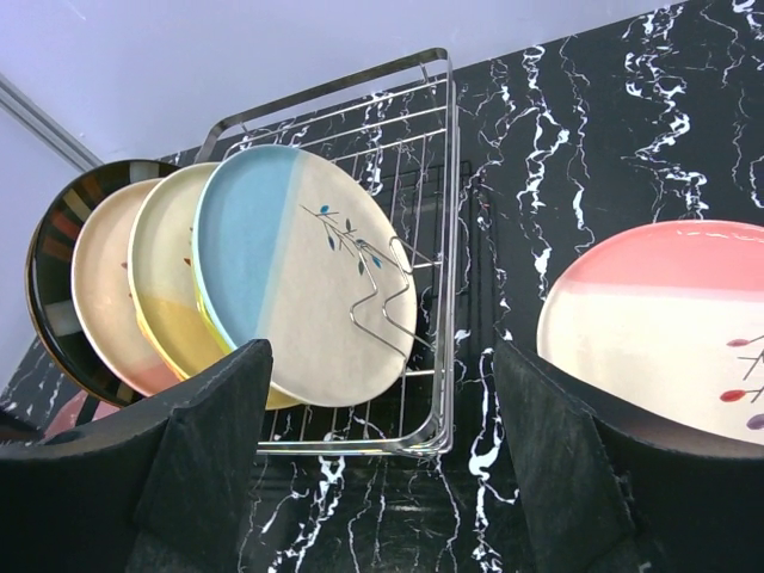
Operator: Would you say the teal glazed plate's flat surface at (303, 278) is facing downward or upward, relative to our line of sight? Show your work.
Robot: Normal (right, down, forward): [0.69, -0.35, -0.63]
Result: up
